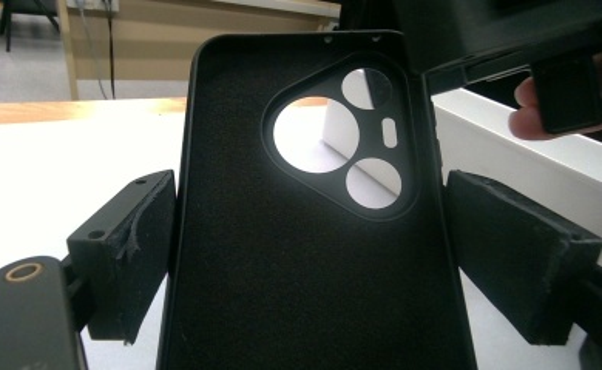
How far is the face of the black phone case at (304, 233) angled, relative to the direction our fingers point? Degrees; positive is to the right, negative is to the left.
0
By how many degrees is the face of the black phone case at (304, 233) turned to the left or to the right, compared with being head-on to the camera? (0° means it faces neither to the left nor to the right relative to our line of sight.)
to the right by 5 degrees
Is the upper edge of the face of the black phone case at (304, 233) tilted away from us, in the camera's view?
yes
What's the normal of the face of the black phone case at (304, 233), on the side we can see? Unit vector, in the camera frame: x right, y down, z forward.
x=0.08, y=-0.35, z=-0.93
